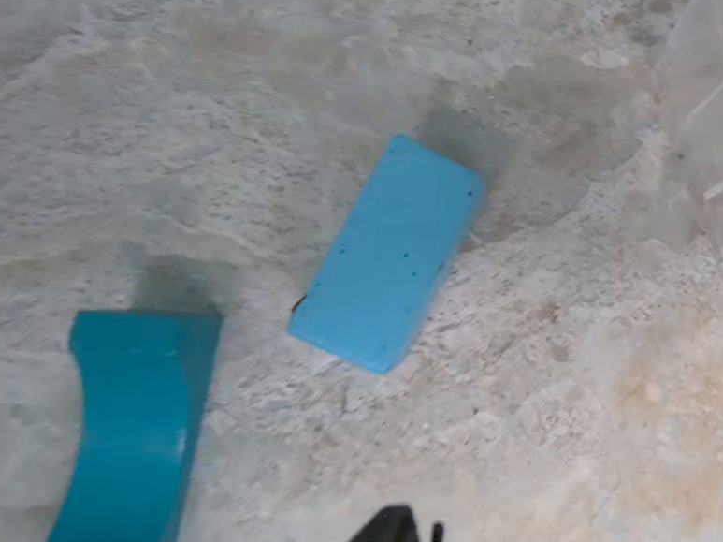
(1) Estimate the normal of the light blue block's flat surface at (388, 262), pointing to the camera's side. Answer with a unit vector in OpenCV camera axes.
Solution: [-0.19, -0.02, -0.98]
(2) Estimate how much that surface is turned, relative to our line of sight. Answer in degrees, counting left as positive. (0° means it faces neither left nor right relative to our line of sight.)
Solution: 9
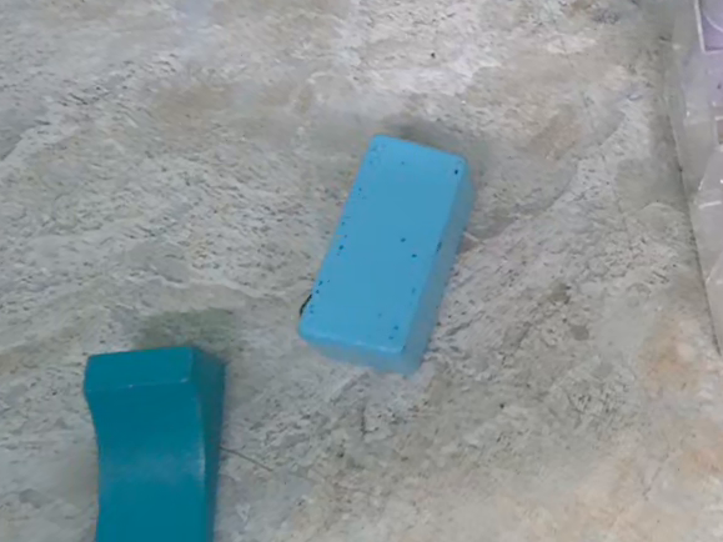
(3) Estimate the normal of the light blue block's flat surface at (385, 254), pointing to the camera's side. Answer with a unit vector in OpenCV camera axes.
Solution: [-0.17, -0.25, -0.95]
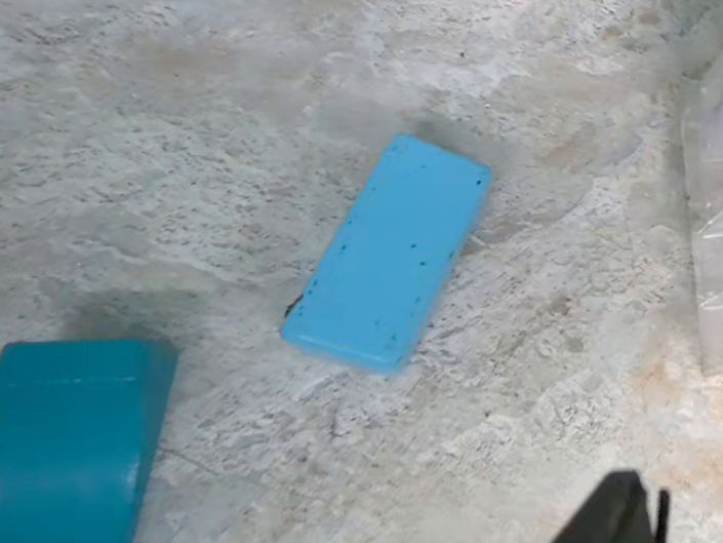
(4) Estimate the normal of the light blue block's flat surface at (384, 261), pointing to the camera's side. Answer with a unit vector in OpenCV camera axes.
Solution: [-0.08, -0.20, -0.98]
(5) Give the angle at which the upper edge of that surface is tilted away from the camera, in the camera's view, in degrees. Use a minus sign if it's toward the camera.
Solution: 12
